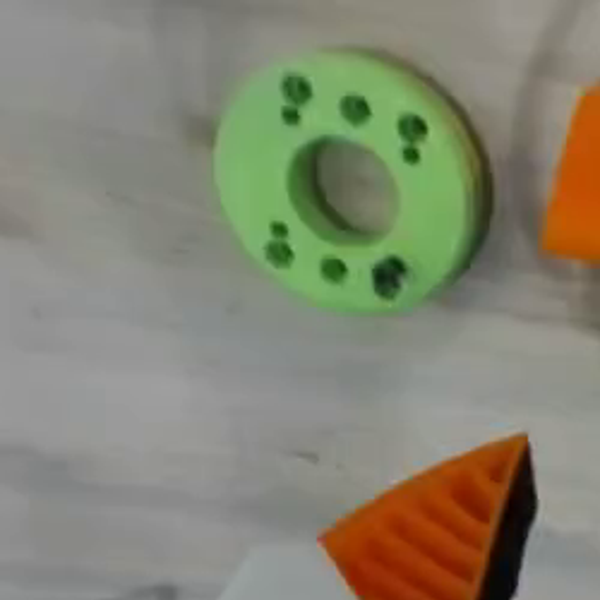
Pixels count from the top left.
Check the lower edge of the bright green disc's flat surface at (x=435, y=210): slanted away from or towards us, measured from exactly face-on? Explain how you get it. Normal (right, down, forward): x=-0.41, y=0.31, z=-0.86
Result: away
